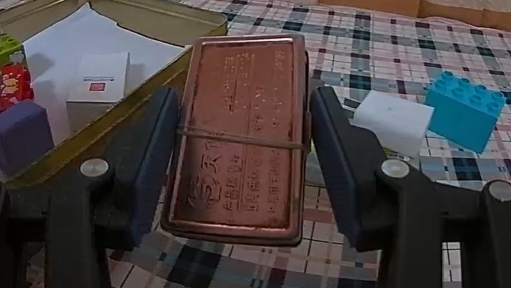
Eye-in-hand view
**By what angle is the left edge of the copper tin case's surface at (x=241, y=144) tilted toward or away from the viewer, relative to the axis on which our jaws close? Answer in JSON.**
{"direction": "away", "degrees": 8}

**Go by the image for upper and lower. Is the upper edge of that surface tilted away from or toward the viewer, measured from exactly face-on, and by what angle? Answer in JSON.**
{"direction": "away", "degrees": 18}

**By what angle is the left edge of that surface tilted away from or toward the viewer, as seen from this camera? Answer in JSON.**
{"direction": "away", "degrees": 8}

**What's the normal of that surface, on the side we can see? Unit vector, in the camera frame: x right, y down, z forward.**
x=-0.11, y=-0.31, z=-0.94

